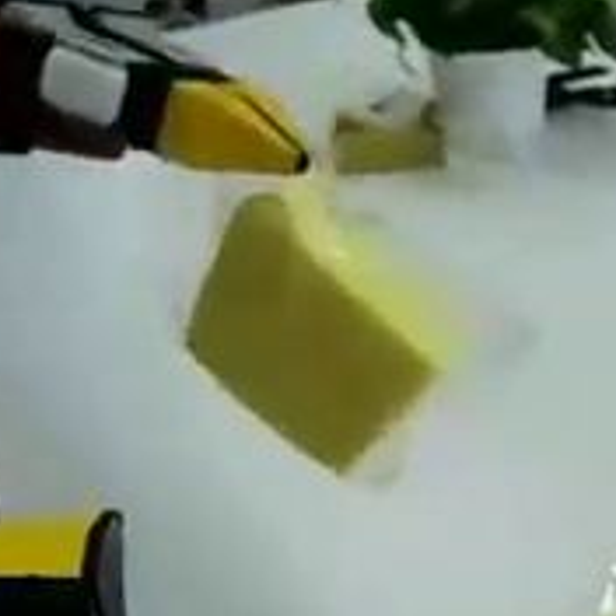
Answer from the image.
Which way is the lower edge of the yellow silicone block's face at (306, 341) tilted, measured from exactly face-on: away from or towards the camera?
away from the camera
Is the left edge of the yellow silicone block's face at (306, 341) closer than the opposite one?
no
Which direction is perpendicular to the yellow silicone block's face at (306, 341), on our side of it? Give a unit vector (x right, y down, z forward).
x=-0.52, y=0.27, z=-0.81
